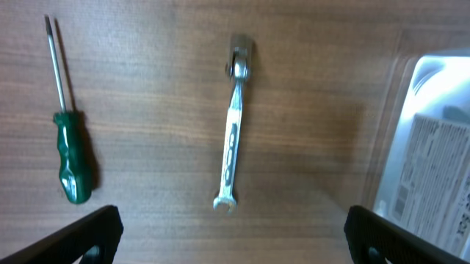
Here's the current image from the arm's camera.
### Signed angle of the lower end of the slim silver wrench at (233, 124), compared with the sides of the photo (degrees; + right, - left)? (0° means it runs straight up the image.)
-5

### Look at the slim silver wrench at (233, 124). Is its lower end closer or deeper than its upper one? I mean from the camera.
deeper

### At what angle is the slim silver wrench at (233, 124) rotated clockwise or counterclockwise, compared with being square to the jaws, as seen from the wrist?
5 deg clockwise

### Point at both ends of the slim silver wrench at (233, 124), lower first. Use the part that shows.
(224, 212) and (241, 34)

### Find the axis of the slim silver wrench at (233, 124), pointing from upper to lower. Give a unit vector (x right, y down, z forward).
(-0.09, 0.90, 0.43)

